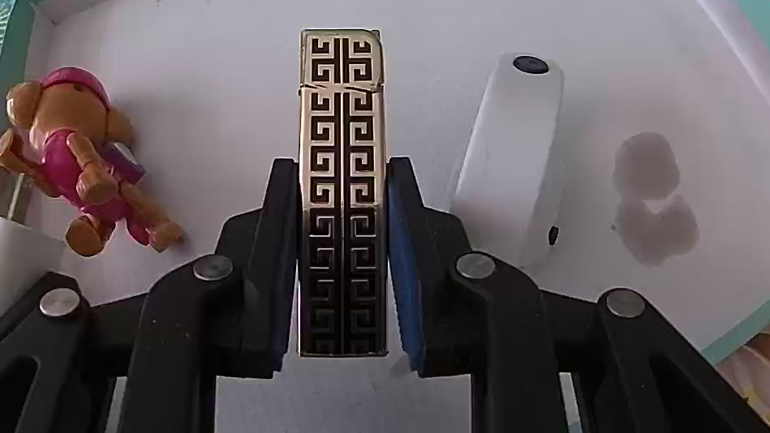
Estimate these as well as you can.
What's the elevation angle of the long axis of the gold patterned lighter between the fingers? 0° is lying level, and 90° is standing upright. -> 10°
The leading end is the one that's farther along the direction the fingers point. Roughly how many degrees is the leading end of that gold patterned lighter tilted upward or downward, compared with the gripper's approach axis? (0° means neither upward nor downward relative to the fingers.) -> upward by 52°
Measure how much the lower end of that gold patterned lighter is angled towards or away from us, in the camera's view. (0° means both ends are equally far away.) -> towards us by 7°
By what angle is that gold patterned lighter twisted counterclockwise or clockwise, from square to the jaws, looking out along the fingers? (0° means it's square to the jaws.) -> counterclockwise by 1°
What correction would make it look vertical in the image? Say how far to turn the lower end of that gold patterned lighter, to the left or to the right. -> turn it to the left by 1°
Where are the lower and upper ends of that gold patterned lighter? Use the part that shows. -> x=342, y=356 and x=339, y=29
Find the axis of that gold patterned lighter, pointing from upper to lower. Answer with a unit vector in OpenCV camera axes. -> x=0.03, y=1.00, z=-0.06
